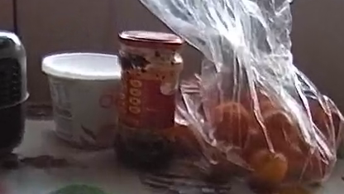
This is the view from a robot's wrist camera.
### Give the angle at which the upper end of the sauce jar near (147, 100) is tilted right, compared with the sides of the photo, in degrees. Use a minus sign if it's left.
5

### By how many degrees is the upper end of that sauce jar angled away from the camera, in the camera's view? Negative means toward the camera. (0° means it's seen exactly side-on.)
-16

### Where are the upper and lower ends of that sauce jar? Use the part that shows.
(152, 31) and (141, 168)

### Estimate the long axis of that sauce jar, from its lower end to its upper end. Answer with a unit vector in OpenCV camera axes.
x=0.11, y=-0.96, z=-0.25

